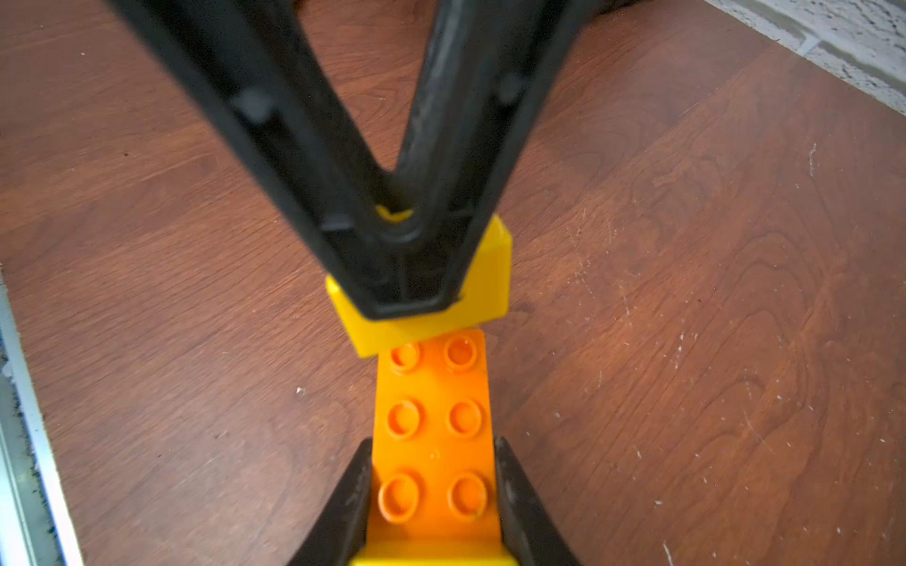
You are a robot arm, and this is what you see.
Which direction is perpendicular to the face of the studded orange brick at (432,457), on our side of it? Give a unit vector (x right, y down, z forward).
x=0.05, y=-0.52, z=-0.85
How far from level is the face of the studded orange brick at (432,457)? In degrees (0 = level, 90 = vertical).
8°
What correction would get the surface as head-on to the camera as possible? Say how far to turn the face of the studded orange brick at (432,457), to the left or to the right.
0°
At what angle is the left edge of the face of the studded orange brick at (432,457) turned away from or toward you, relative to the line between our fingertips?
1° toward
